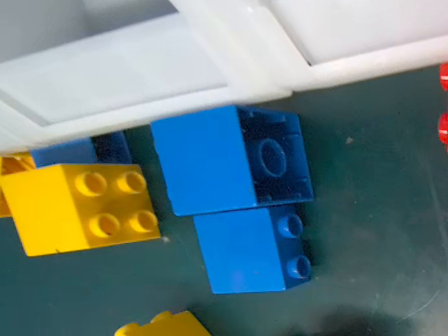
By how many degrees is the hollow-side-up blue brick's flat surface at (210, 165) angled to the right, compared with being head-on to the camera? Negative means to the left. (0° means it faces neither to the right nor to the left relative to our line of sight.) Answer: -48
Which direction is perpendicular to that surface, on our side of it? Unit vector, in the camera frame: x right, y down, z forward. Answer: [-0.73, 0.05, -0.68]
